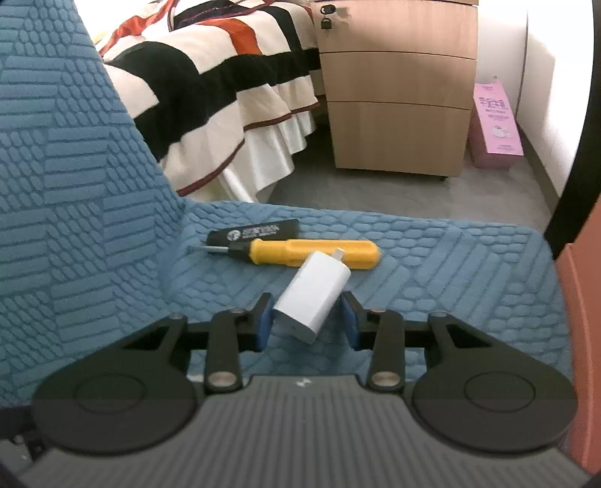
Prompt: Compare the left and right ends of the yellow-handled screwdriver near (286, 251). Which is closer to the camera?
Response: Right.

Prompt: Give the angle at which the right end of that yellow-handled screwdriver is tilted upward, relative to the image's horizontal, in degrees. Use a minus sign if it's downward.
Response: 1

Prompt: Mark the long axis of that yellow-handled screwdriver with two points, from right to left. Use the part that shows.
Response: (380, 249) and (192, 251)

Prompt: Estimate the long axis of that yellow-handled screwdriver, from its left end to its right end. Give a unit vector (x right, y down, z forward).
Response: x=0.95, y=-0.02, z=-0.31

